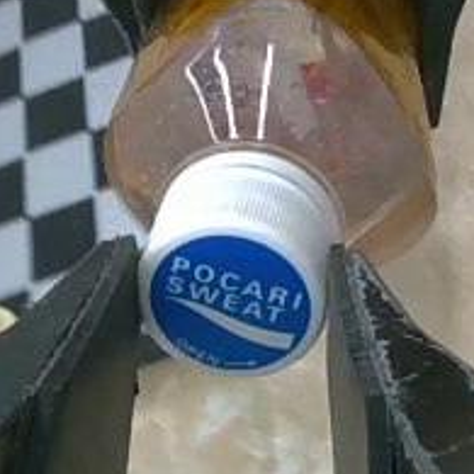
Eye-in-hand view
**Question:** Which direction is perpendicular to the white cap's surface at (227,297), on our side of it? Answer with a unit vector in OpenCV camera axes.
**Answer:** [-0.13, 0.49, -0.86]

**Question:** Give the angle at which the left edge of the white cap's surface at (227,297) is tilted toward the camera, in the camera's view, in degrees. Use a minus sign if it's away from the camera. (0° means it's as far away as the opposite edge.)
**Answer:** -10

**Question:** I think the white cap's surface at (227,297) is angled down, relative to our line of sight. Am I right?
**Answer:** Yep.

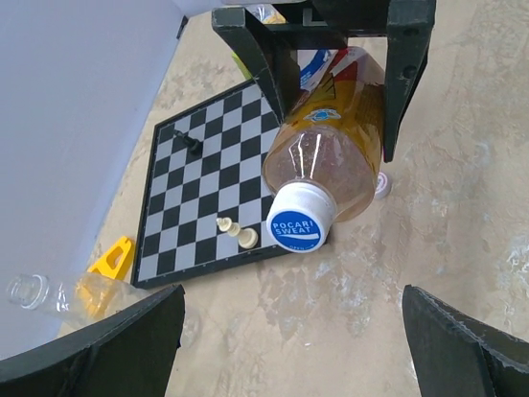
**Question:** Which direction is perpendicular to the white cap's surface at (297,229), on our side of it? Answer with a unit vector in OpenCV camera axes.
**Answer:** [-0.34, 0.53, -0.78]

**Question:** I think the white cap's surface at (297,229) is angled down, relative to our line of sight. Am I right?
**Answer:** Yep.

